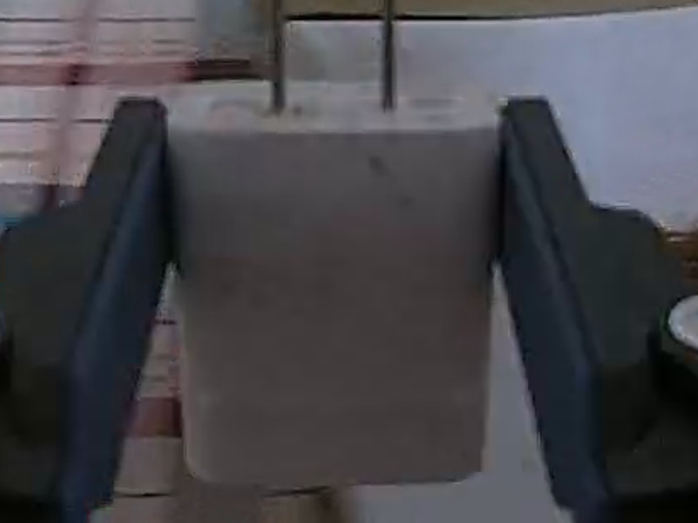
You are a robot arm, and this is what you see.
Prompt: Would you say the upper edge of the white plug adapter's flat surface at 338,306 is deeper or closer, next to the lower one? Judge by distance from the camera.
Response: Closer

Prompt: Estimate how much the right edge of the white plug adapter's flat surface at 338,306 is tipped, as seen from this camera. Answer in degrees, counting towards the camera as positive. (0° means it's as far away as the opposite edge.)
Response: 2

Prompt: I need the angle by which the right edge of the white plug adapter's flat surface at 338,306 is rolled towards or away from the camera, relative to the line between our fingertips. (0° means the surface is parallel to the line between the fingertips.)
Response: 3° towards the camera

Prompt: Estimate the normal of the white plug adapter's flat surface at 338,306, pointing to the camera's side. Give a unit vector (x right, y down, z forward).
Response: (-0.03, 0.43, -0.90)

